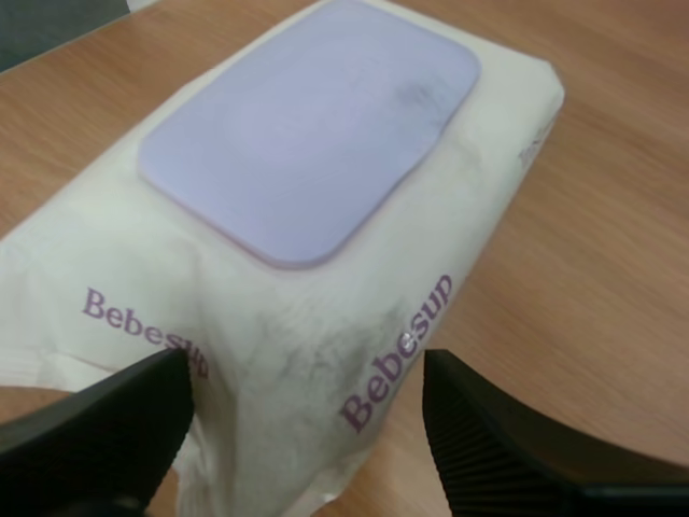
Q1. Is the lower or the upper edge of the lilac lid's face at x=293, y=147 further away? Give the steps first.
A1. Normal (right, down, forward): [0.03, -0.53, -0.85]
Result: the upper edge

